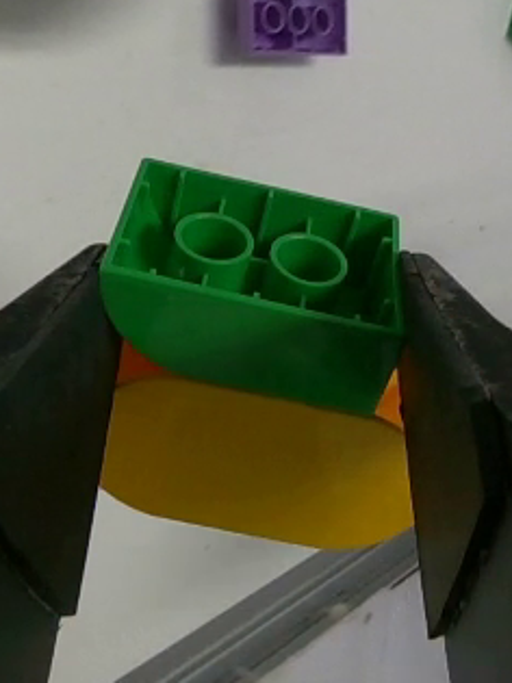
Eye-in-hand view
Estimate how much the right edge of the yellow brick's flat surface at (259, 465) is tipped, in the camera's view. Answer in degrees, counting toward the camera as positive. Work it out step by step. Normal (right, down, forward): (-0.08, 0.70, -0.71)
Result: 7
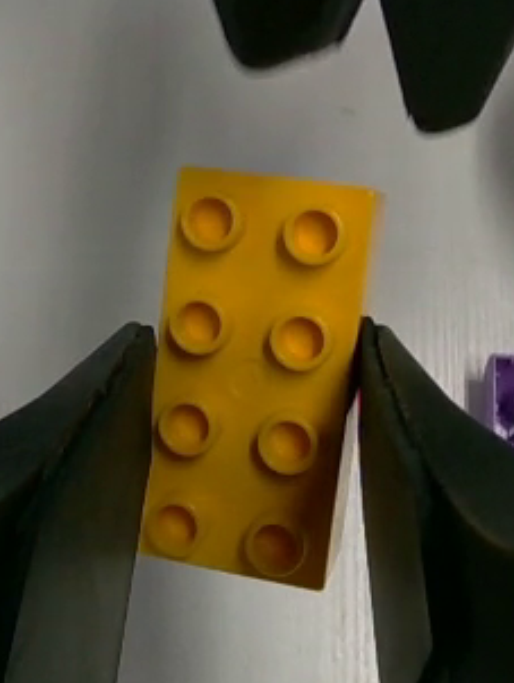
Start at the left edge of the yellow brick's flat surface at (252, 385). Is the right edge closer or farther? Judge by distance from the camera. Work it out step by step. Normal (right, down, forward): (-0.15, 0.09, -0.99)
Result: Closer.
